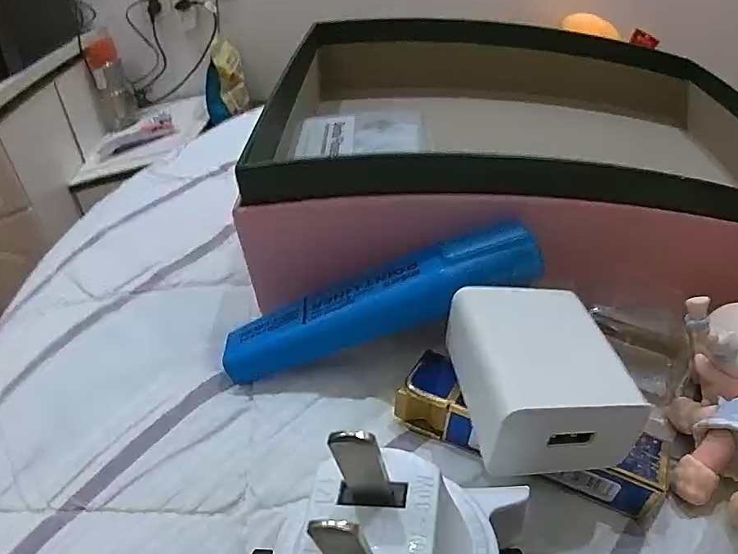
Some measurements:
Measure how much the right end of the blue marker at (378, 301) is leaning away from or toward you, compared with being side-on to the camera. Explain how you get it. Ends: right (536, 241); left (223, 370)
Axis, left to right (right, down, forward): (0.92, -0.39, -0.10)
Result: toward me by 7°
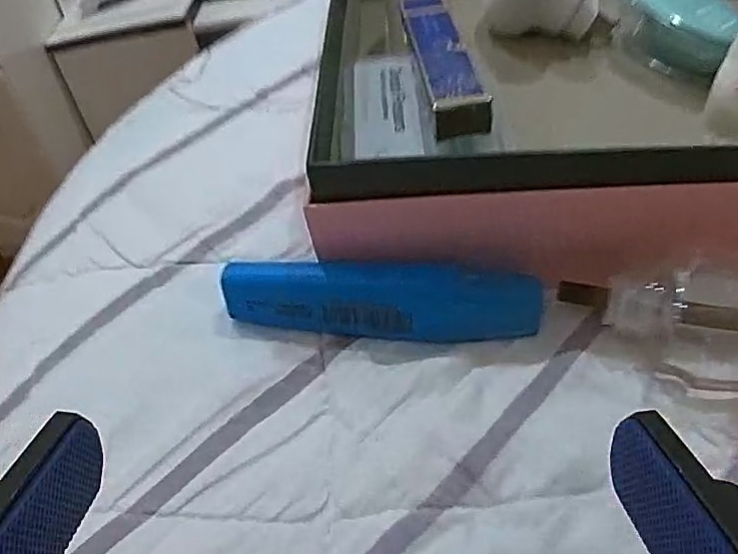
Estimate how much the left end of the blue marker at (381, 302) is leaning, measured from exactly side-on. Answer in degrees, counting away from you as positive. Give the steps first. Ends: left (220, 291); right (543, 309)
Axis, right to left (right, down, forward): (-0.99, -0.05, 0.15)
Result: 8
